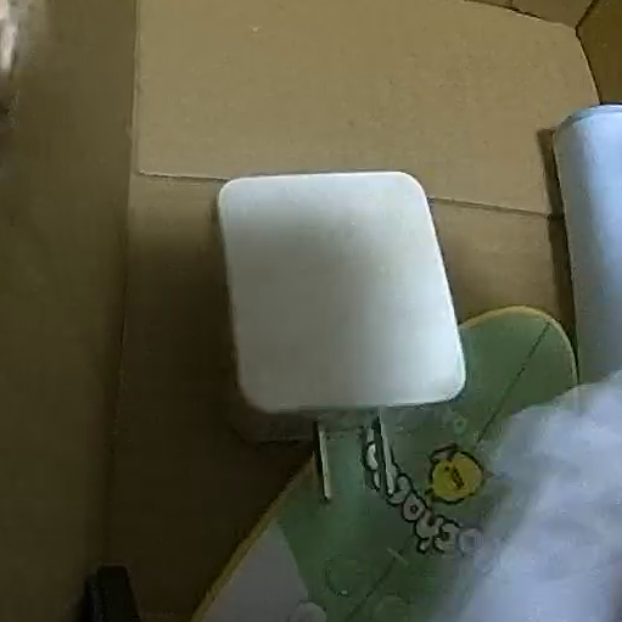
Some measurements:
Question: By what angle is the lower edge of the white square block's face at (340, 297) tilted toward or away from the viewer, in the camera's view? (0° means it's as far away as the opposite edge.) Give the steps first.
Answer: Normal (right, down, forward): x=0.18, y=-0.29, z=-0.94
Result: Toward by 18 degrees

